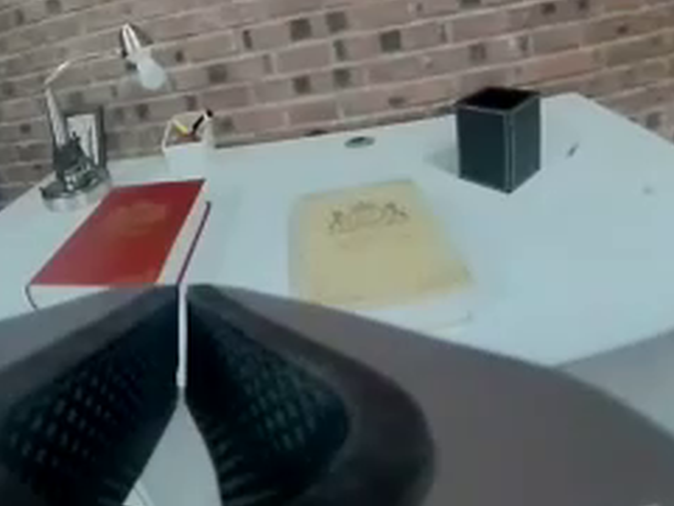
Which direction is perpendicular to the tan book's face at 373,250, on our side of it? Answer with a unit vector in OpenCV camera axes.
[-0.10, -0.78, -0.61]
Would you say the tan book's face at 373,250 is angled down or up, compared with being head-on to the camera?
up
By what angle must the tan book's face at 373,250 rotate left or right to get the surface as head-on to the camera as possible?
turn it 6° right
